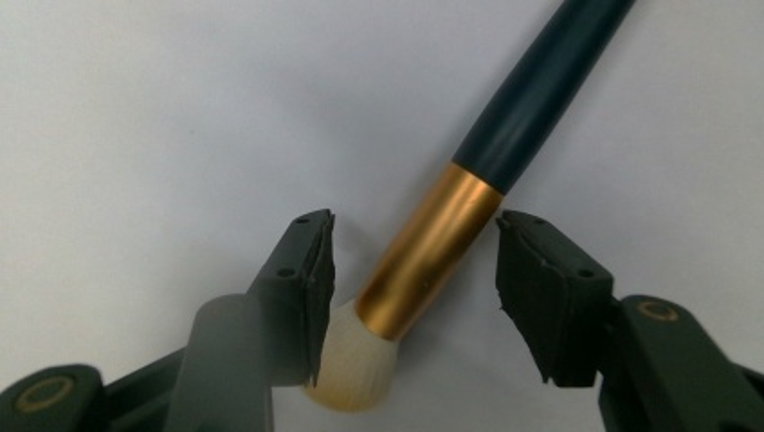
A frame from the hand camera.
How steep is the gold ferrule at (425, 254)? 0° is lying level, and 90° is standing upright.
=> 7 deg
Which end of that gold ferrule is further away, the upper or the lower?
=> lower
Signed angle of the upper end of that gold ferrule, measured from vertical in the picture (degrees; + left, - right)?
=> -35
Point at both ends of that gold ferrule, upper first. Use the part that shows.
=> (478, 178) and (371, 331)
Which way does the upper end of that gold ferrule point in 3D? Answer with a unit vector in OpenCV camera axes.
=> x=0.56, y=-0.82, z=-0.12
